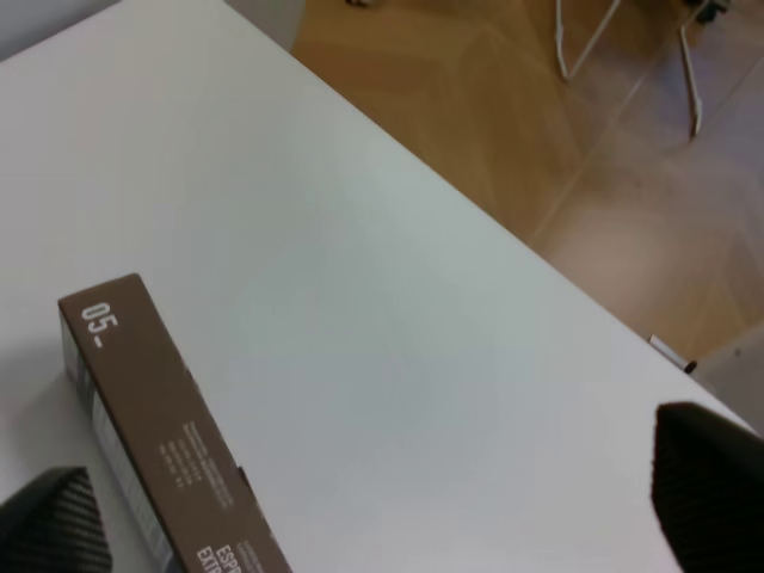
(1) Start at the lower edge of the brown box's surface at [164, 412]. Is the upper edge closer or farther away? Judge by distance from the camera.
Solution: Farther away
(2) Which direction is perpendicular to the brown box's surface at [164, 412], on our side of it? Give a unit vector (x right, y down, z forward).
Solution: (0.34, -0.47, -0.81)
